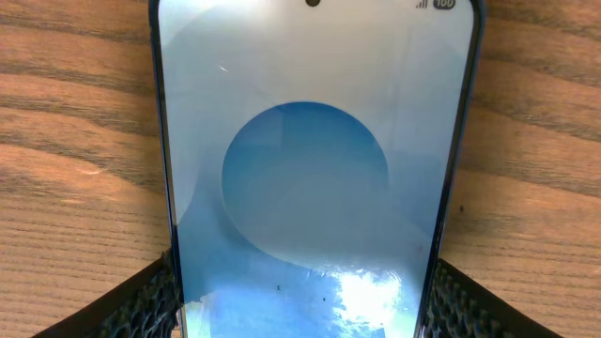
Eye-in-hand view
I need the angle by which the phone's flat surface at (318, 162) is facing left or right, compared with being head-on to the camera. 0°
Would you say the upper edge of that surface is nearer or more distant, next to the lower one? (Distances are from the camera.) nearer
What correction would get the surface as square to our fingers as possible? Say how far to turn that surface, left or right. turn it 3° right
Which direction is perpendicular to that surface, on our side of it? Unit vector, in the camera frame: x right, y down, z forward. [-0.05, 0.30, -0.95]
